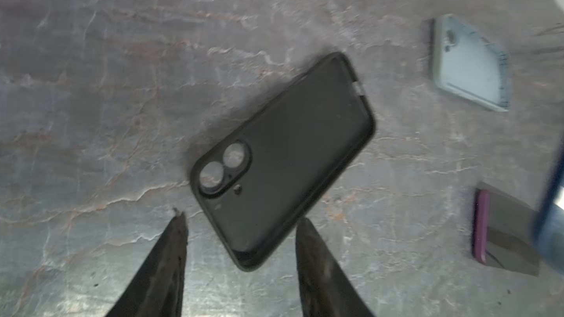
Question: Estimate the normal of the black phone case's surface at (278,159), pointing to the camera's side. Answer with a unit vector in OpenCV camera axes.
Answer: [0.55, 0.14, -0.82]

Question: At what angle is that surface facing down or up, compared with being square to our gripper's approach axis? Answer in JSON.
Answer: {"direction": "up", "degrees": 32}

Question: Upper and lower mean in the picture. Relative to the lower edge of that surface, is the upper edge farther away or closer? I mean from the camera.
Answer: Closer.

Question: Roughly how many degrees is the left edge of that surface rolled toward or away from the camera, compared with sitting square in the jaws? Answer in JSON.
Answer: {"direction": "toward", "degrees": 25}

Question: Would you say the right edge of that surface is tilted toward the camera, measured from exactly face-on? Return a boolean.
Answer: False

